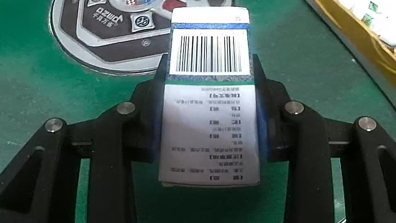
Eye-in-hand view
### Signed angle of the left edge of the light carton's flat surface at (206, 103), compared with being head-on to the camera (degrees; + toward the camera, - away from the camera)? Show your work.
Normal (right, down, forward): x=-0.04, y=-0.21, z=-0.98
Result: -1

